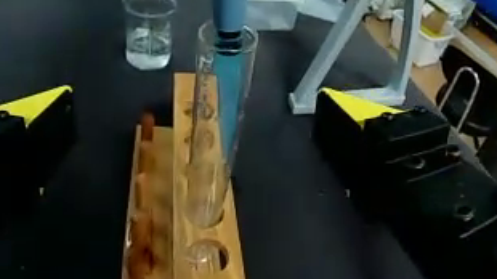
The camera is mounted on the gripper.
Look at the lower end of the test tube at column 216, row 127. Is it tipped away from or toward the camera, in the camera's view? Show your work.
Ends: lower column 200, row 226; upper column 229, row 25
Axis, upper to lower (right, down, forward): [-0.15, 0.68, 0.72]
Result: Away
